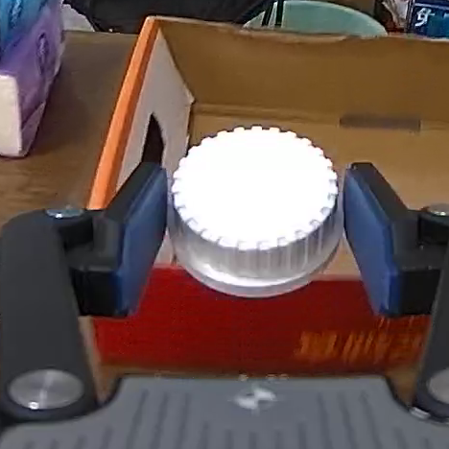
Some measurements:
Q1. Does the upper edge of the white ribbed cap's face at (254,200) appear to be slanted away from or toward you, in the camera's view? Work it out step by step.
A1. Normal (right, down, forward): (-0.03, -0.68, -0.73)
Result: Away

